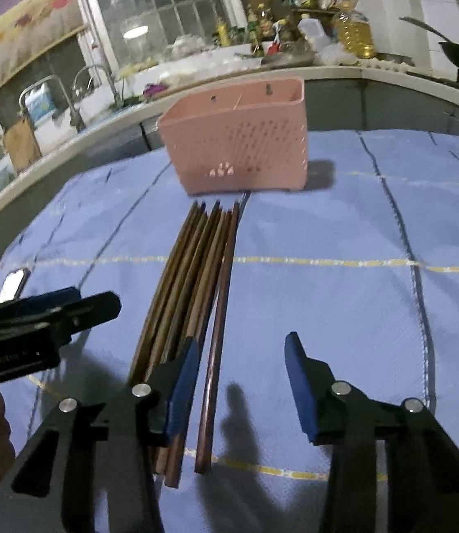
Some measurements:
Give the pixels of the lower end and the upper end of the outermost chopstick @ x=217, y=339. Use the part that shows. x=201, y=474 and x=236, y=203
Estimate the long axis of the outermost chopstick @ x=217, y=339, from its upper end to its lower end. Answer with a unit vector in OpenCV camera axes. x=-0.10, y=0.77, z=-0.63
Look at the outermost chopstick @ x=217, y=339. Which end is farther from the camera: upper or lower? the upper end
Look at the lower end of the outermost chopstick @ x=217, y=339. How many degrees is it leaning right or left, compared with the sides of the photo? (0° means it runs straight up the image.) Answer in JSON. {"direction": "left", "degrees": 7}
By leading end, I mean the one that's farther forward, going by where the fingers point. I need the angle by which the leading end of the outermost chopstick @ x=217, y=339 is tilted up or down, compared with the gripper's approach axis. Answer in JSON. {"direction": "up", "degrees": 39}
